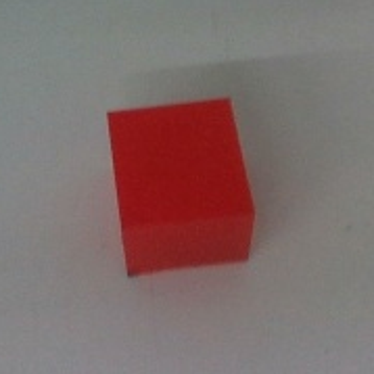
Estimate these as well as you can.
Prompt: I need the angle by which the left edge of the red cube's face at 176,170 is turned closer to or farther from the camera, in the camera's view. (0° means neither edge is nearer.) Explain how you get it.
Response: Normal (right, down, forward): x=0.02, y=-0.39, z=-0.92
Result: 1 degree closer

